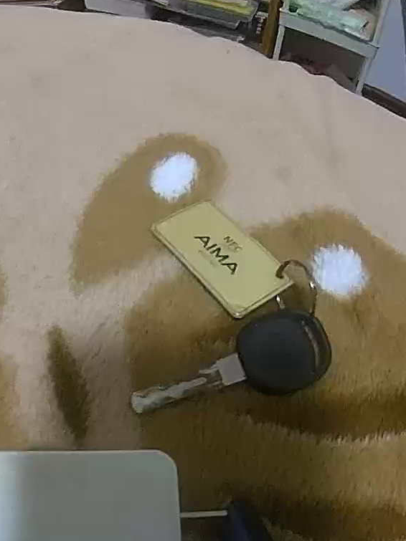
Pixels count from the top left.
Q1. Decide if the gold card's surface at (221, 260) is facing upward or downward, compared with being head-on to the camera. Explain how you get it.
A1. Normal (right, down, forward): x=0.11, y=-0.61, z=-0.79
Result: up

